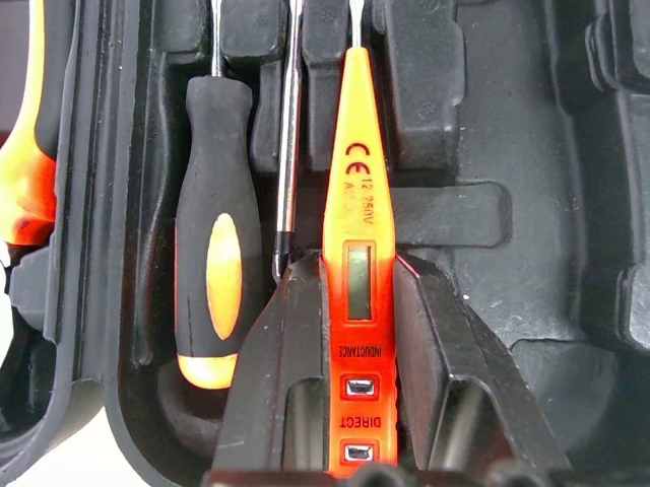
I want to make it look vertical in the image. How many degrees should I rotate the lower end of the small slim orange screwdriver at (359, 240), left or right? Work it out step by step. Ends: lower (363, 477); upper (354, 1)
Result: Turn it 1° left.
